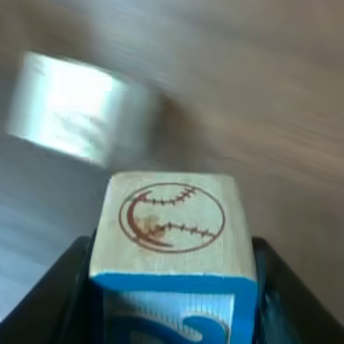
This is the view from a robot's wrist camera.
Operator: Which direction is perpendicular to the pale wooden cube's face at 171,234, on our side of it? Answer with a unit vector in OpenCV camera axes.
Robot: (-0.01, -0.85, -0.53)
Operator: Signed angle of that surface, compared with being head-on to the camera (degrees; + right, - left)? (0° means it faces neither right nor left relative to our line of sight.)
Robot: -1
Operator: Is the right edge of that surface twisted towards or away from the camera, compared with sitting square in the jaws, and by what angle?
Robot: towards the camera by 1 degree
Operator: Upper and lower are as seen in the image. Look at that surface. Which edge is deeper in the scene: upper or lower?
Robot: the upper edge
